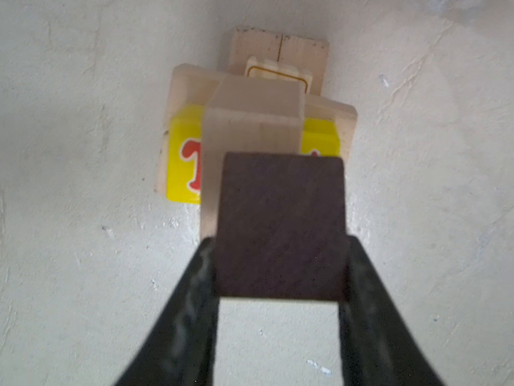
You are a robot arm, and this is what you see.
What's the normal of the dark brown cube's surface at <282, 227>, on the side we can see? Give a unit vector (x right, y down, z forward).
(-0.08, -0.03, -1.00)
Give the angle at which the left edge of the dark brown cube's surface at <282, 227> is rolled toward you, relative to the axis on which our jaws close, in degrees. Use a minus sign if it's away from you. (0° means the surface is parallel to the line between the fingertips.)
-2
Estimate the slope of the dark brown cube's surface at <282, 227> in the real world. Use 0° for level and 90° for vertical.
28°
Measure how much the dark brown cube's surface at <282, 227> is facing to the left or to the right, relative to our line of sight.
to the left by 1°
